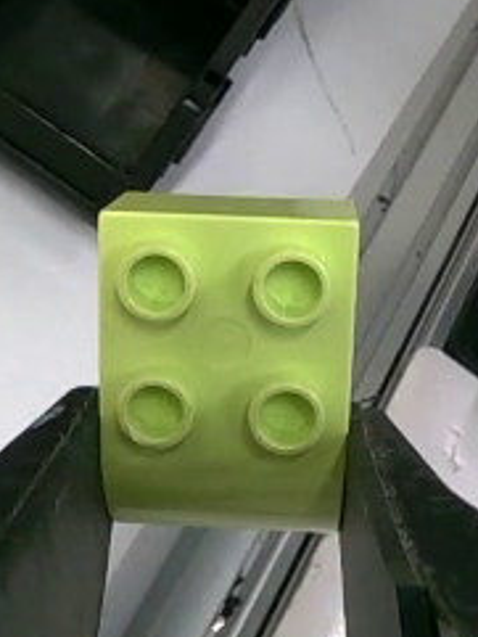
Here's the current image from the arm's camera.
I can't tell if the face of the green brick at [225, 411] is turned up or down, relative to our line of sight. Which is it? down
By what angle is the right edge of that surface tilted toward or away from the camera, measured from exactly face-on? 5 degrees toward the camera
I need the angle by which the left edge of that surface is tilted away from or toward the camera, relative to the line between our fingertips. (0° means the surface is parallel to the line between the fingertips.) 2 degrees away from the camera
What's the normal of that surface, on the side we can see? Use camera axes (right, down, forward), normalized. (-0.06, 0.28, -0.96)
